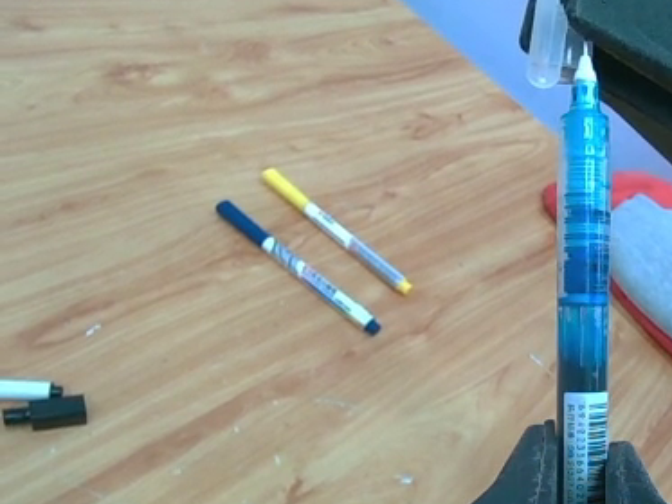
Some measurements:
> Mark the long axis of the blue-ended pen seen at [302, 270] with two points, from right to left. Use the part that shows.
[378, 331] and [218, 204]
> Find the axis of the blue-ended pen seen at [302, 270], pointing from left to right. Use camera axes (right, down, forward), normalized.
x=0.72, y=0.59, z=-0.36
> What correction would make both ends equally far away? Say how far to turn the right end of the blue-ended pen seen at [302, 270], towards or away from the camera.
Turn it 22° away from the camera
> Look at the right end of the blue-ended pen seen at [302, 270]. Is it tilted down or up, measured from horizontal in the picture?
Down
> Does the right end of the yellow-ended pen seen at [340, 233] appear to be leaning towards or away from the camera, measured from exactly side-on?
Towards
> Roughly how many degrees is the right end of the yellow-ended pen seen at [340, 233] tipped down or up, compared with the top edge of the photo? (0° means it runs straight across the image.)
39° down
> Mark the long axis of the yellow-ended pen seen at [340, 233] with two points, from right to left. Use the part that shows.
[410, 290] and [263, 171]
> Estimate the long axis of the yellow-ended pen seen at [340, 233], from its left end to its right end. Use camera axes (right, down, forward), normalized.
x=0.71, y=0.60, z=-0.37
